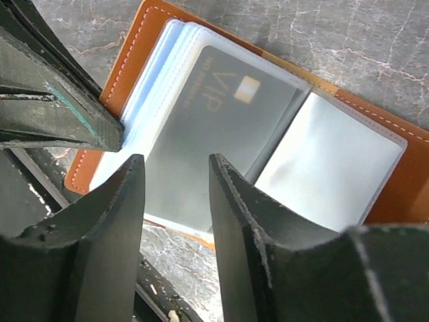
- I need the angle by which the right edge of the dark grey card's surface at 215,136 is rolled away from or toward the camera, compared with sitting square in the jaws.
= 6 deg away.
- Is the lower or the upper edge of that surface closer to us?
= Upper.
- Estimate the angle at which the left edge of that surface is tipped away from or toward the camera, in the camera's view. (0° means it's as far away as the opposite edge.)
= 12 deg toward.
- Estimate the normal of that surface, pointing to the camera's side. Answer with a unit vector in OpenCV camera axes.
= [0.18, 0.47, -0.86]
